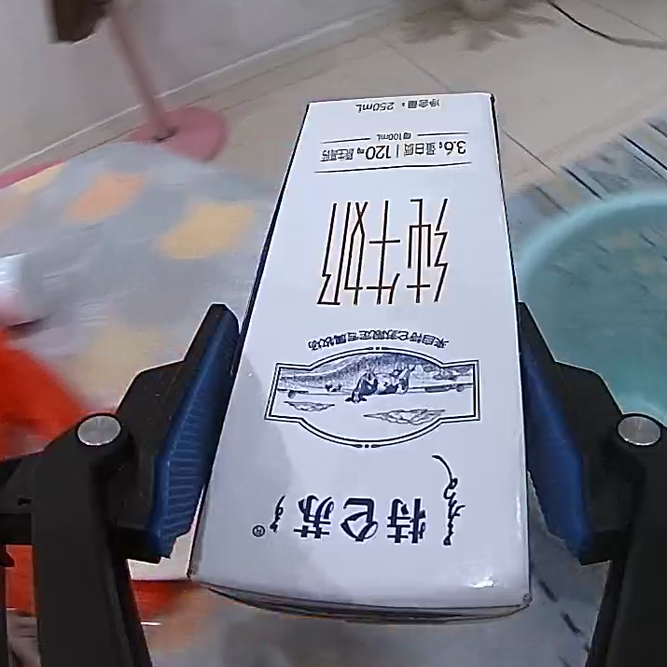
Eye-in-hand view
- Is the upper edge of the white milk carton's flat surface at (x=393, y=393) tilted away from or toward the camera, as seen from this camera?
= Away.
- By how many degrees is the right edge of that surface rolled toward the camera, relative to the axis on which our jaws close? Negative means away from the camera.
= 9
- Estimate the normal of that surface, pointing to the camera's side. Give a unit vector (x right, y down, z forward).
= x=-0.20, y=-0.54, z=-0.82
